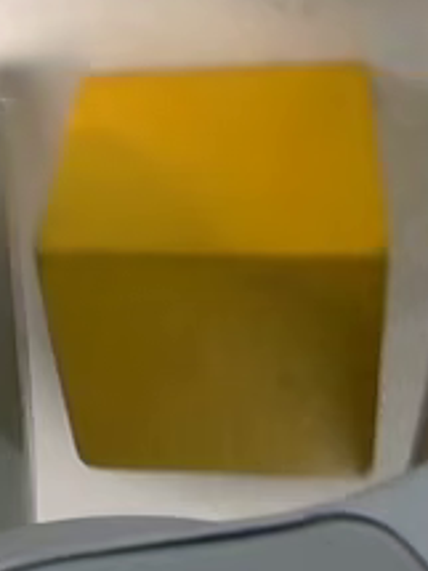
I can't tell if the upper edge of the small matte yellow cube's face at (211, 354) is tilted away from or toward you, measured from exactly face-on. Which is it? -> Toward me
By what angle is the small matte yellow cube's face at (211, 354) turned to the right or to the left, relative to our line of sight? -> 4° to the left
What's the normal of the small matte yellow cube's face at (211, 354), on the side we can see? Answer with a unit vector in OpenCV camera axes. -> [-0.05, 0.62, -0.79]
